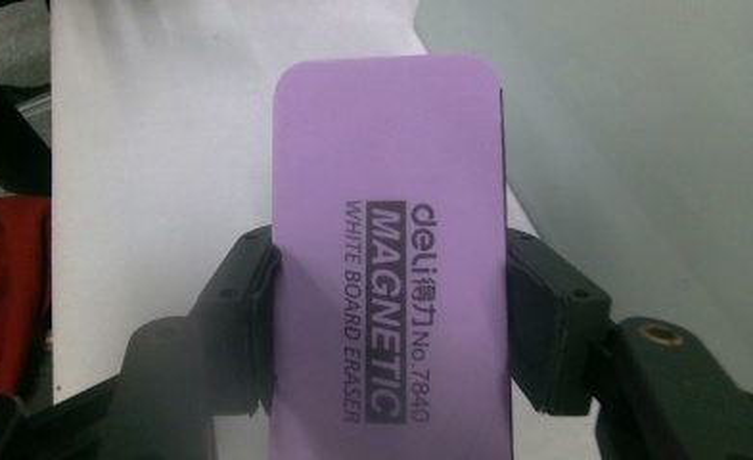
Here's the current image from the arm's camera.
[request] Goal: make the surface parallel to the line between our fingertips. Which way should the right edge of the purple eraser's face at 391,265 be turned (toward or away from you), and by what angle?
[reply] Turn it away from me by 8 deg
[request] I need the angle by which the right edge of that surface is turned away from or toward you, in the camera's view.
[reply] Toward by 1 deg
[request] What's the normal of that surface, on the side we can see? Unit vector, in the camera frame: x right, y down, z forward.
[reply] (-0.05, -0.08, -1.00)
